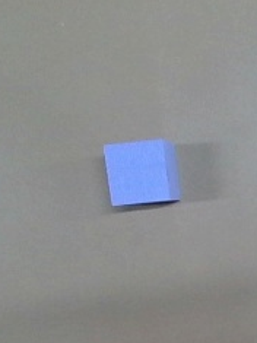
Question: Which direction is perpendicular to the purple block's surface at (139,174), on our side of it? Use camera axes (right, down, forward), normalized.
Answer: x=-0.31, y=0.06, z=-0.95

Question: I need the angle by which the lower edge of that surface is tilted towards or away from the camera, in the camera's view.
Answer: 4 degrees away

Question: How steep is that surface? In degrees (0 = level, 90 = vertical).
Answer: 6 degrees

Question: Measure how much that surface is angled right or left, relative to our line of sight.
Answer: 17 degrees left

